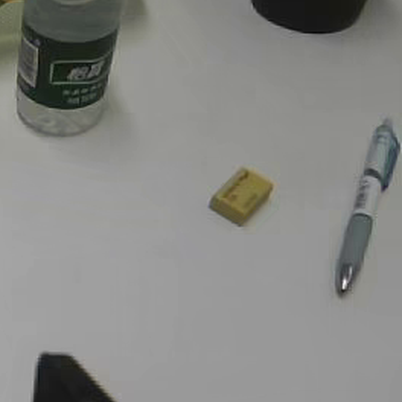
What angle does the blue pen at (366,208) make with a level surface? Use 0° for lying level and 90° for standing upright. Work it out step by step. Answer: Ends: upper (393,120); lower (338,294)
Axis, lower to upper (right, down, forward): x=0.30, y=-0.66, z=0.69
Up: x=0.22, y=-0.65, z=-0.72
Result: 0 deg
